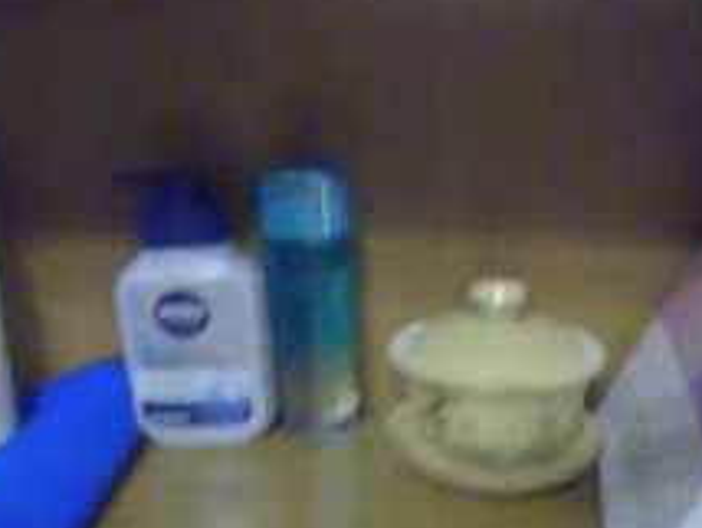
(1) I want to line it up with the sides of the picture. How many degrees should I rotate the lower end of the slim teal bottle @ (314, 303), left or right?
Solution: turn it left by 5 degrees
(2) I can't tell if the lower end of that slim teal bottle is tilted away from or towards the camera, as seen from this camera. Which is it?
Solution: away from the camera
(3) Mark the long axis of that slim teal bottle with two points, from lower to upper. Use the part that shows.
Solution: (326, 442) and (302, 166)
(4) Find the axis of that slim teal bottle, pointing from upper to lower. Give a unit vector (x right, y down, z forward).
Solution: x=0.05, y=0.91, z=0.41
